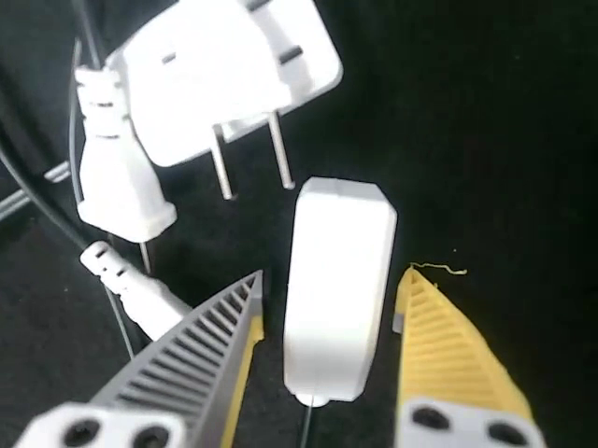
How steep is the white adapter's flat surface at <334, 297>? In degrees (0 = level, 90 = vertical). 4°.
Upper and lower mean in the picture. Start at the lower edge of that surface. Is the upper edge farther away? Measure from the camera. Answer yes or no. No.
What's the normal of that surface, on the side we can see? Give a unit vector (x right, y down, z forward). (-0.09, 0.24, -0.97)
